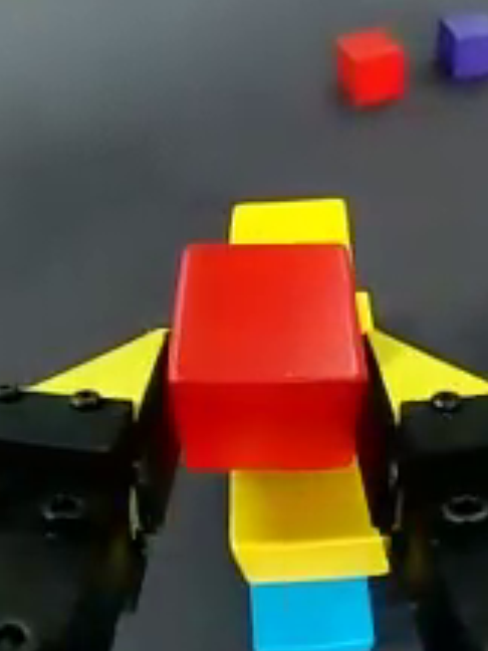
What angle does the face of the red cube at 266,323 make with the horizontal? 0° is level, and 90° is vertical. 4°
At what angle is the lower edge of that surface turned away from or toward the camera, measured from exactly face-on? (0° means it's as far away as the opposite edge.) Toward by 39°
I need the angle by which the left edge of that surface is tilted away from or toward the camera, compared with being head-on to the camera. Away by 3°
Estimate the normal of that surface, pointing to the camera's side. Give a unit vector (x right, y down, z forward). (-0.06, -0.63, -0.78)
